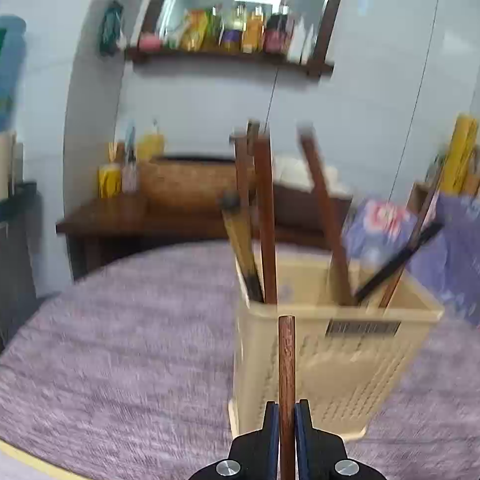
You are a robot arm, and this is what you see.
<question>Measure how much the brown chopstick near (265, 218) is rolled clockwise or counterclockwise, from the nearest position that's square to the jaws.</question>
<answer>2 deg counterclockwise</answer>
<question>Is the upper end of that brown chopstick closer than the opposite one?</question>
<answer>Yes</answer>
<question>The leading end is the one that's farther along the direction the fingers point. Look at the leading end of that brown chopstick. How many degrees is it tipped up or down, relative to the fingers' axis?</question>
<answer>59 deg down</answer>
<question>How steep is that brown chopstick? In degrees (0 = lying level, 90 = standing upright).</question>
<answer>75 deg</answer>
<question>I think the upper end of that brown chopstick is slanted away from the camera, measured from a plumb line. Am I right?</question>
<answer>No</answer>
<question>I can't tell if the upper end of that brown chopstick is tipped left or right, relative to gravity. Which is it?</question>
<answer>Left</answer>
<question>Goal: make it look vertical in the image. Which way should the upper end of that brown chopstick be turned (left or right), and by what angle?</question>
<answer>Turn it 4 deg right</answer>
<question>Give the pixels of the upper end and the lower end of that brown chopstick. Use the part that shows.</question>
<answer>(261, 134) and (271, 304)</answer>
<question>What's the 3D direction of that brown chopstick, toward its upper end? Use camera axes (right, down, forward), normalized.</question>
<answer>(-0.11, -0.87, -0.47)</answer>
